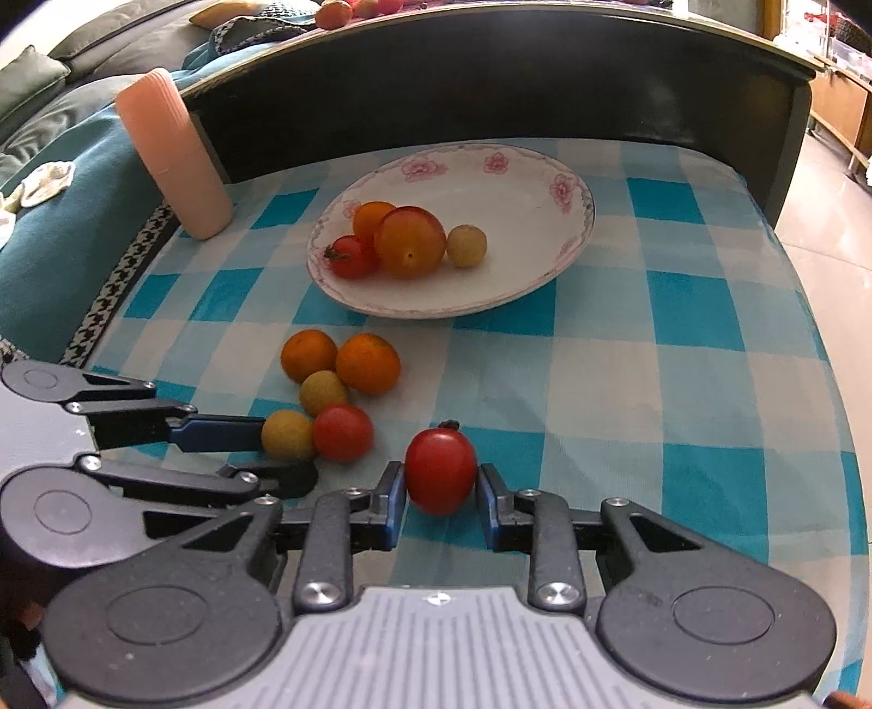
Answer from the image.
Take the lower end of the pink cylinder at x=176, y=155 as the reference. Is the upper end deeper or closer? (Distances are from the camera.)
Closer
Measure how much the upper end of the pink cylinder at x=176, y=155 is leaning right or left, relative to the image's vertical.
26 degrees left
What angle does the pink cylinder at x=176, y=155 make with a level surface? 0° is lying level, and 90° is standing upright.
85 degrees
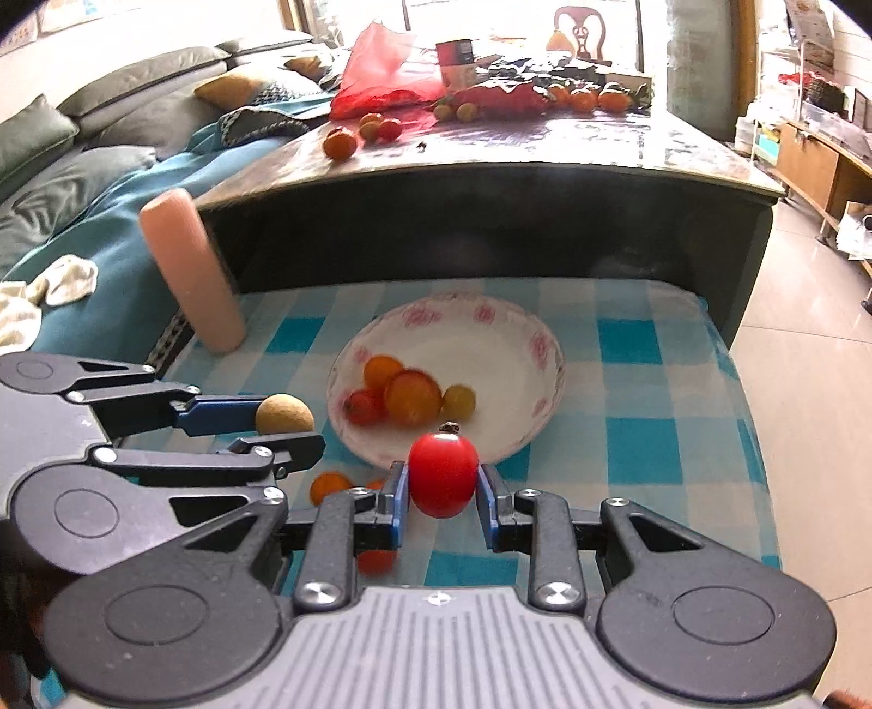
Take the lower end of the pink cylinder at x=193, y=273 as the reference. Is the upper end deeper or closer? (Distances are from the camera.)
Closer
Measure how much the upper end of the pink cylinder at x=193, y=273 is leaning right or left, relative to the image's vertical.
25 degrees left
